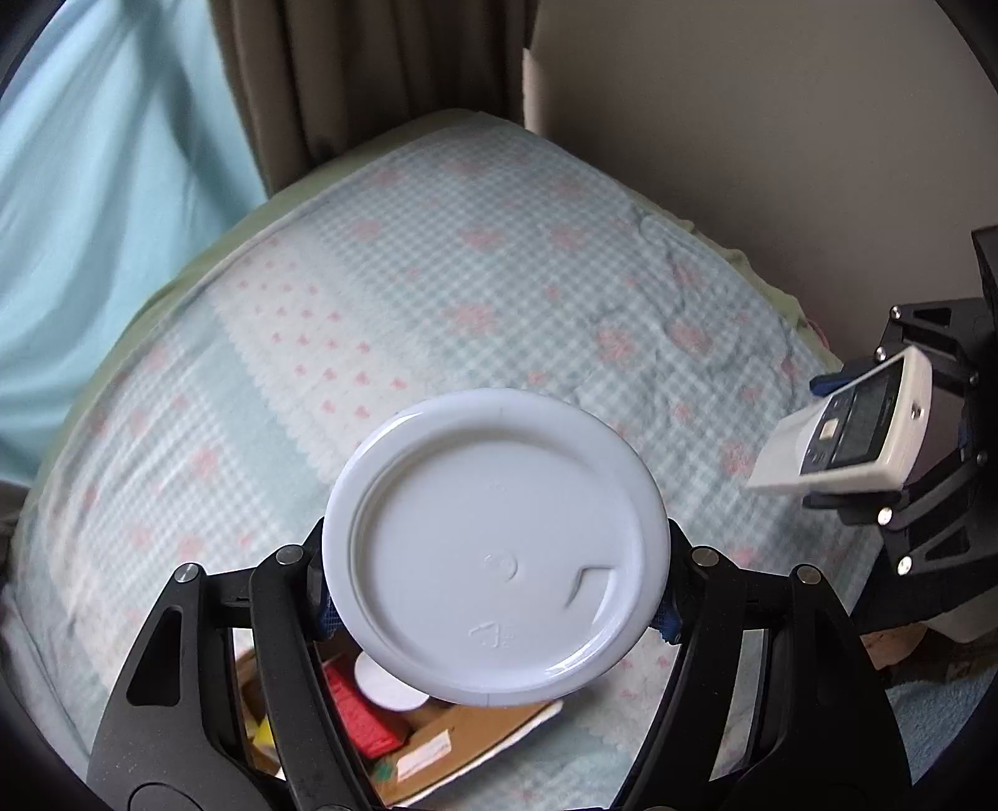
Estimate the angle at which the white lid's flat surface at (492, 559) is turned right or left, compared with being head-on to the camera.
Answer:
Left by 1 degree.
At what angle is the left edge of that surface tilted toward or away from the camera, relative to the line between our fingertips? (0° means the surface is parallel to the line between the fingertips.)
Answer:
0 degrees.
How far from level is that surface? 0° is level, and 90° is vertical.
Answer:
4 degrees.
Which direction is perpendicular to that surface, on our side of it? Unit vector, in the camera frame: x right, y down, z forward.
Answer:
[0.01, -0.26, -0.97]
